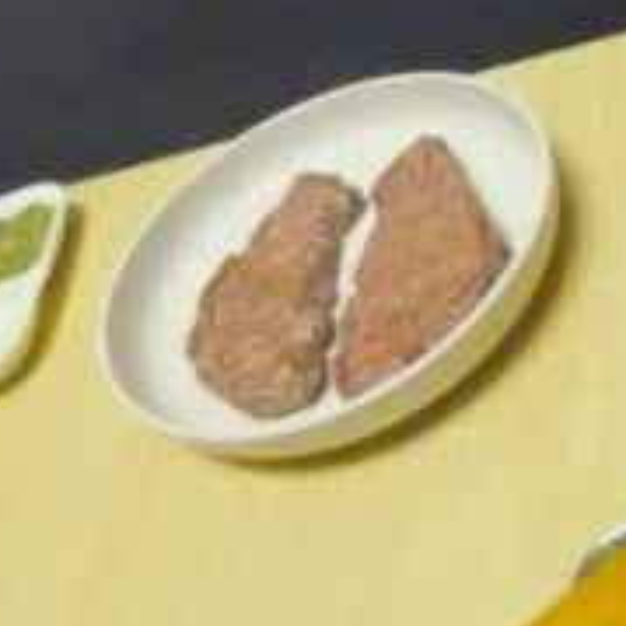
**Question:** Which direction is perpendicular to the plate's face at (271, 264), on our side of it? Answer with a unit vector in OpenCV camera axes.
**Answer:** x=-0.52, y=-0.61, z=-0.60

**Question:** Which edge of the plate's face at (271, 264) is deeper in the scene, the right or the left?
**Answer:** left

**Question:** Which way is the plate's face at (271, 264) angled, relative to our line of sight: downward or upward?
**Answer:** up

